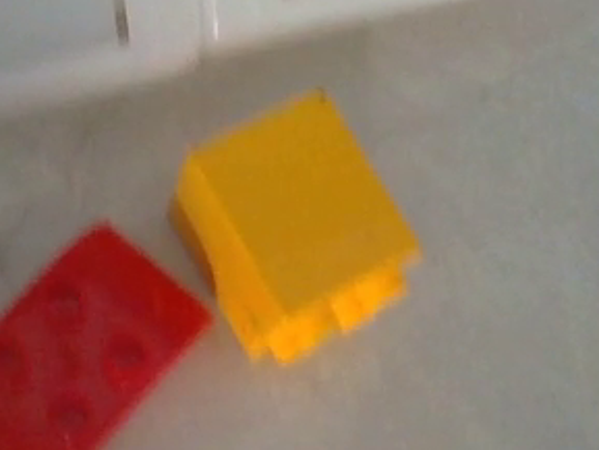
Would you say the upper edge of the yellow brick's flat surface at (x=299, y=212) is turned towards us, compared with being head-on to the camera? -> no
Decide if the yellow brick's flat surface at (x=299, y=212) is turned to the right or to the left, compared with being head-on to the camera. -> to the right
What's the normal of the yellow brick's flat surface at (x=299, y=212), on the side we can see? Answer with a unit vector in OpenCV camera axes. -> [0.26, -0.36, -0.90]
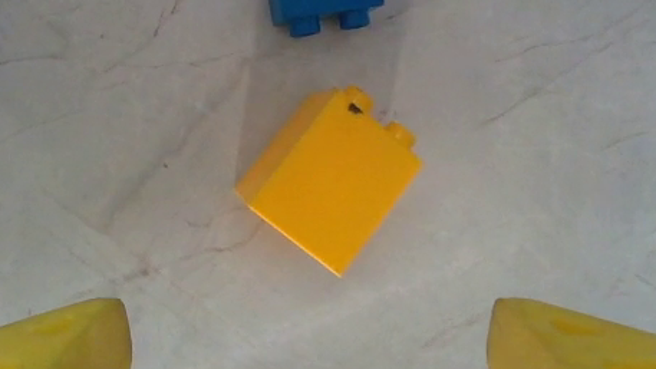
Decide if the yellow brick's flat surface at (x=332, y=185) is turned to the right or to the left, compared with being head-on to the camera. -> to the right
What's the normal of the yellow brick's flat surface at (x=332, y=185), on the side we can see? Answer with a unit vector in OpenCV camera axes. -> [0.26, 0.14, -0.96]
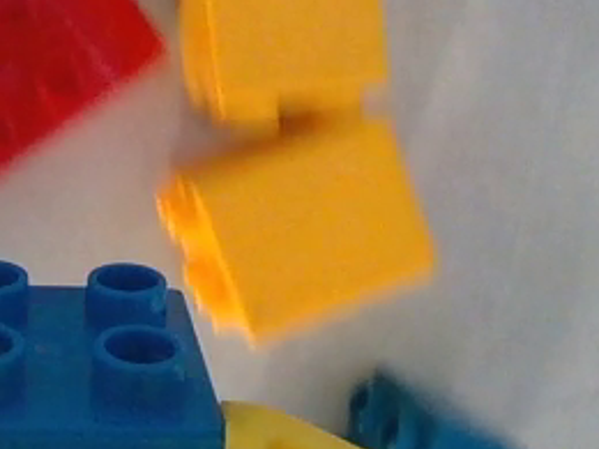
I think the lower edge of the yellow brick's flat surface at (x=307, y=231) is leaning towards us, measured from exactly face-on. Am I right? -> no
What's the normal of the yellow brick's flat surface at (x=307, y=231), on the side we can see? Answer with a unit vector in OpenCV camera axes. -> [0.30, 0.19, -0.94]
